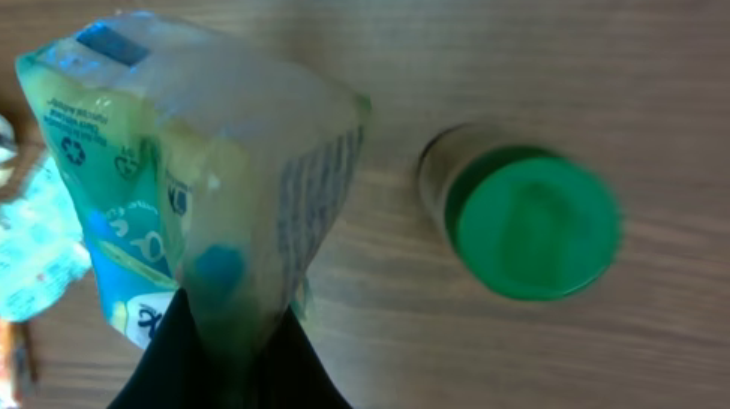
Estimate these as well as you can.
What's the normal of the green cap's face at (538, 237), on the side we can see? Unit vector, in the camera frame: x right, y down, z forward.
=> [-0.01, 0.17, -0.99]
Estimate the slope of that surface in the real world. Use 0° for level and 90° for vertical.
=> 12 deg
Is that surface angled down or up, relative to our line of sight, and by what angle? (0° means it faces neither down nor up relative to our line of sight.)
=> 13 deg down
